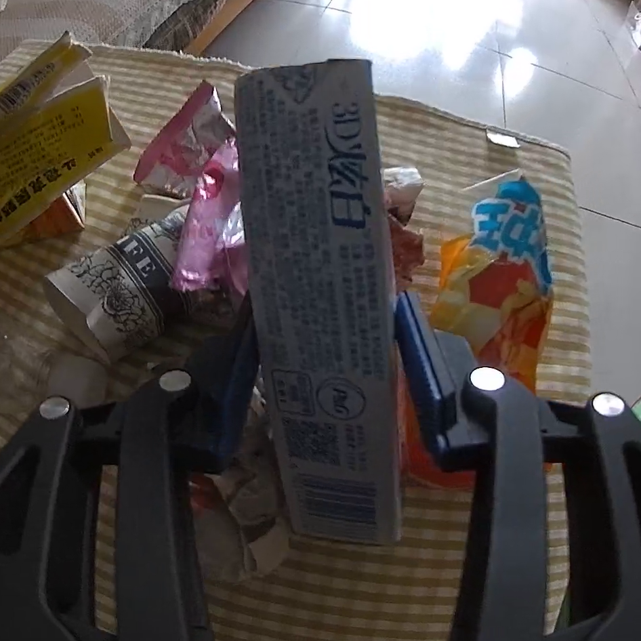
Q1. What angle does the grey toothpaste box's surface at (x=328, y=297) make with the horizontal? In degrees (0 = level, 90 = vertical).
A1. 48°

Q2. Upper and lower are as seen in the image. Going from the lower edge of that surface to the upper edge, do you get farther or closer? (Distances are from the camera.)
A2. closer

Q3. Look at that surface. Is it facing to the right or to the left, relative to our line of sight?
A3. to the left

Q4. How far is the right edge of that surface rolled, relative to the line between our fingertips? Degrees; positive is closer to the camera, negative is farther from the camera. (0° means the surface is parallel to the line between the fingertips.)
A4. 14

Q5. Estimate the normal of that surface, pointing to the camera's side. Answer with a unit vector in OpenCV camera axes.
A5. [-0.26, 0.41, -0.87]

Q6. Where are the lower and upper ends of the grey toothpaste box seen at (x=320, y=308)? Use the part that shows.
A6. (x=347, y=548) and (x=297, y=63)

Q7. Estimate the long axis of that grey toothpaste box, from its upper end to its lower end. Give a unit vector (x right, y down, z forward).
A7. [0.09, 0.91, 0.40]

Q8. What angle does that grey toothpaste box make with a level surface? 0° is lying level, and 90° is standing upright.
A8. 43°

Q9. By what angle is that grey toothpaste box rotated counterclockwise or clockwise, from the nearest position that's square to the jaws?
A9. 5° counterclockwise

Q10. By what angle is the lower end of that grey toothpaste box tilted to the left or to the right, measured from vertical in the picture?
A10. 6° to the right

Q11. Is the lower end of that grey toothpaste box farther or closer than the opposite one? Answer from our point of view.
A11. farther

